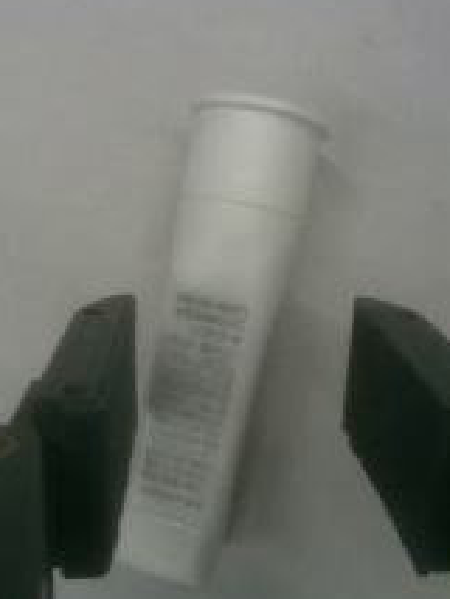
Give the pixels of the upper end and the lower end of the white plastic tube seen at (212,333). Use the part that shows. (268,98) and (154,575)
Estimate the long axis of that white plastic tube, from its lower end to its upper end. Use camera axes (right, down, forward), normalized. (0.23, -0.97, -0.07)
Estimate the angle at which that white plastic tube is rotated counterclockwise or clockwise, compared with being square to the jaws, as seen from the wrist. CW by 13 degrees
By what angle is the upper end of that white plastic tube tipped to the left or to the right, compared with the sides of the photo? Right by 13 degrees
